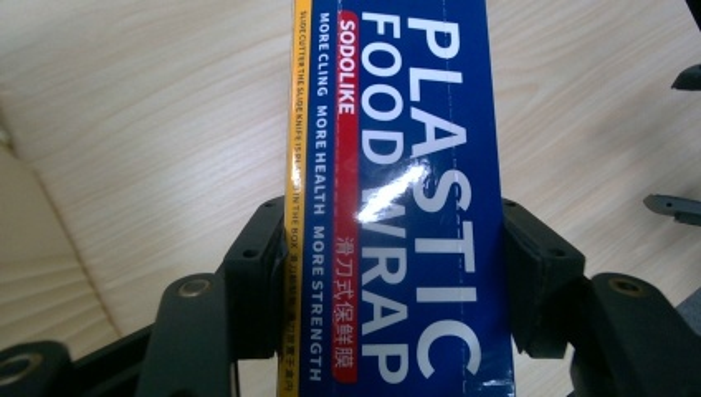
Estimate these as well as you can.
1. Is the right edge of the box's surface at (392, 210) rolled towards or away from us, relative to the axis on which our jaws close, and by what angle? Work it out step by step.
Normal (right, down, forward): [0.09, -0.22, -0.97]
Line between the fingertips: [1.00, 0.00, 0.00]
Result: away from us by 5 deg
